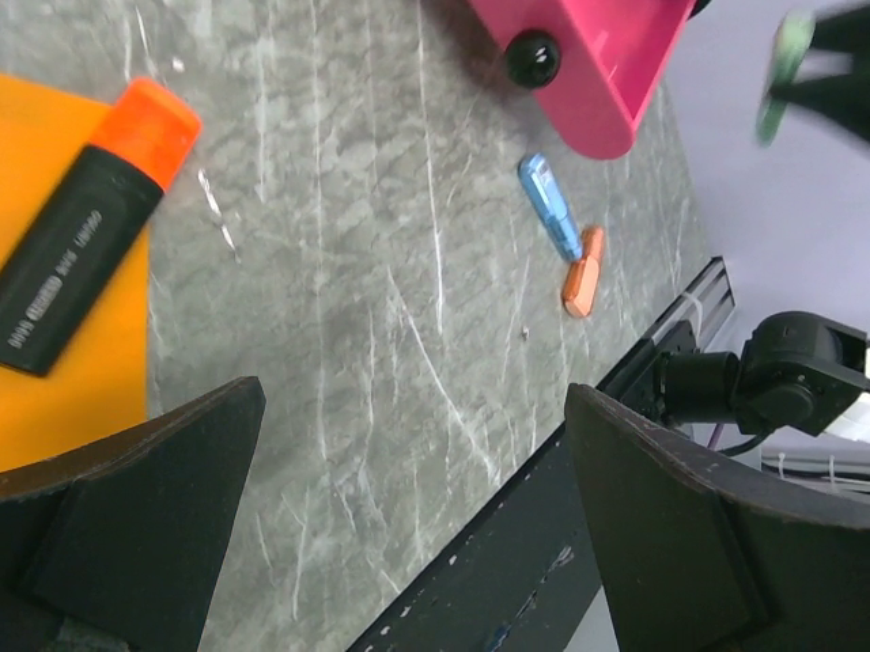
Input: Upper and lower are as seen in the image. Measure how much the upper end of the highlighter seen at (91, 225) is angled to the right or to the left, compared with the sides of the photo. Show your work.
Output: Ends: upper (168, 92); lower (9, 366)
Result: 30 deg right
